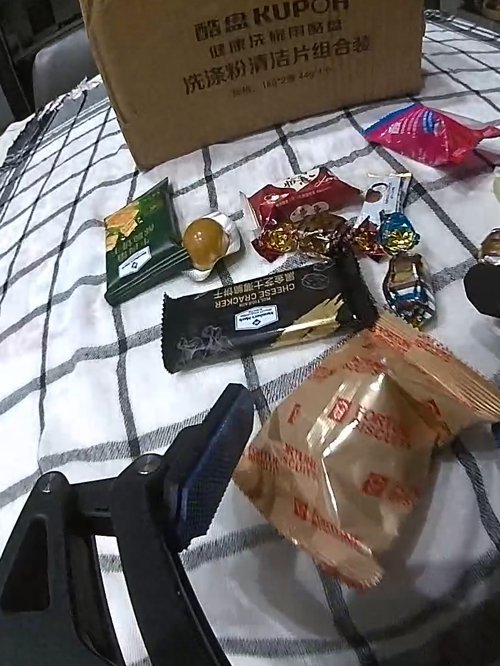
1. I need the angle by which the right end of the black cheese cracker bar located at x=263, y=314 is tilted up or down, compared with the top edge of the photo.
Up by 16°.
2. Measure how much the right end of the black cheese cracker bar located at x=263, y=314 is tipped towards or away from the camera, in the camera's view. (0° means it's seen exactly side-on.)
Towards by 8°.
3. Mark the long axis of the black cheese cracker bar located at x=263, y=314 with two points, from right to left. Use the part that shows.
x=369, y=284 and x=158, y=344
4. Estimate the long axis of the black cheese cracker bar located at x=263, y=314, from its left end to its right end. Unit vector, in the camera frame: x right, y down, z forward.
x=0.95, y=-0.27, z=-0.18
